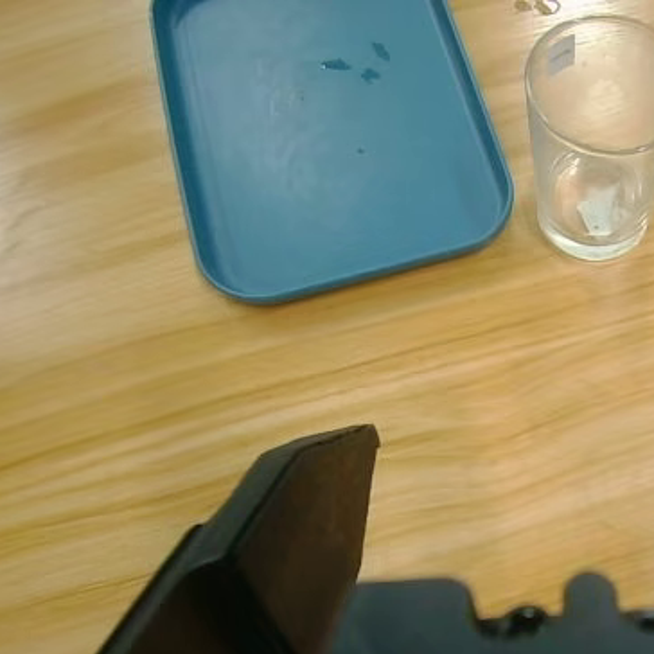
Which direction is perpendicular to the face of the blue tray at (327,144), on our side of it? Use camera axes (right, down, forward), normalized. (-0.34, -0.42, -0.84)
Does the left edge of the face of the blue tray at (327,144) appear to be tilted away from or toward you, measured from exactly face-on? away from me
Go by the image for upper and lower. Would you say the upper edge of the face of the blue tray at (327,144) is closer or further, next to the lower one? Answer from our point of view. further
